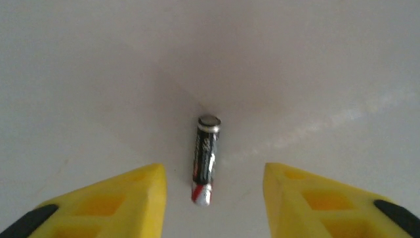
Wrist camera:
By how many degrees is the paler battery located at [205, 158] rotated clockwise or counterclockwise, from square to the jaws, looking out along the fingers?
Clockwise by 4°.

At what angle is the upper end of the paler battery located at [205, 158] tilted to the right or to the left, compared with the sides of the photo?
To the right by 3°.

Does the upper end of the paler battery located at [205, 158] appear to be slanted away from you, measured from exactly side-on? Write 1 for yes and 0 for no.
0

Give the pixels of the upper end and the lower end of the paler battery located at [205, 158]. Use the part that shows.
[207, 115] and [202, 205]

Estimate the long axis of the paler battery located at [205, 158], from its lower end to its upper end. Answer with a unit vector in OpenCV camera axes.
(0.06, -0.90, -0.43)

